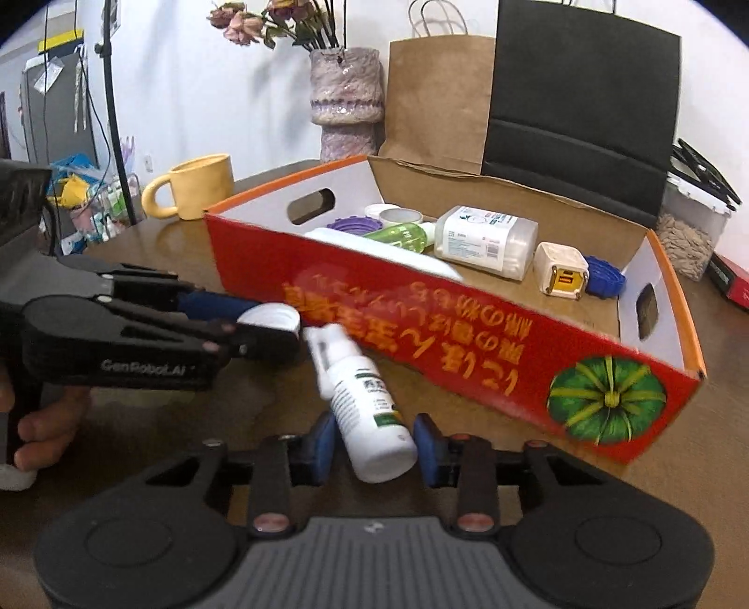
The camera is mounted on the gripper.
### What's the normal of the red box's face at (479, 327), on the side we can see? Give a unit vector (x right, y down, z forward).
[-0.53, 0.50, -0.68]

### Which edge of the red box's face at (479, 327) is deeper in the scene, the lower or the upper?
The lower edge

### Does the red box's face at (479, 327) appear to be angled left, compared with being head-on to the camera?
Yes

